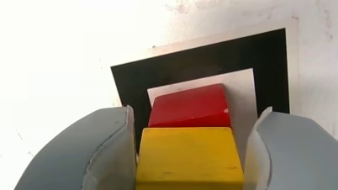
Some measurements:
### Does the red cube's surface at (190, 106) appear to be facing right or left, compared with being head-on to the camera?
left

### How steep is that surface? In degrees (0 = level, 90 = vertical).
89 degrees

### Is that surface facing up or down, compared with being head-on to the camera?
up

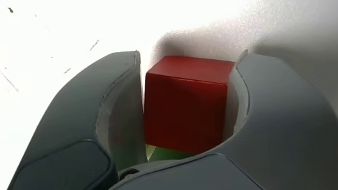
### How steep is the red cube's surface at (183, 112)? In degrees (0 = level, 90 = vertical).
8 degrees

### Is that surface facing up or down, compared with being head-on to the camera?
down

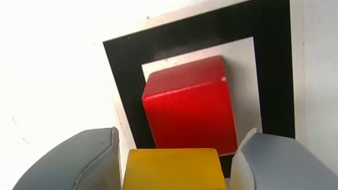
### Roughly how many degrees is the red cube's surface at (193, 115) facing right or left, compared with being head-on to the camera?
0 degrees

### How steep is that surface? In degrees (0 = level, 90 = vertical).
2 degrees

